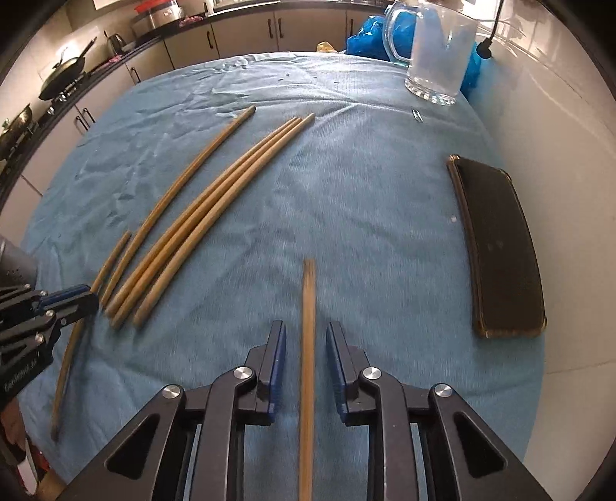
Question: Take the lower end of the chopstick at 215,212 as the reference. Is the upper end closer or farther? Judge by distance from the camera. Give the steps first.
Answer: Ends: upper 314,114; lower 135,325
Axis, lower to upper (right, down, forward): (0.52, -0.78, 0.36)
Result: Farther.

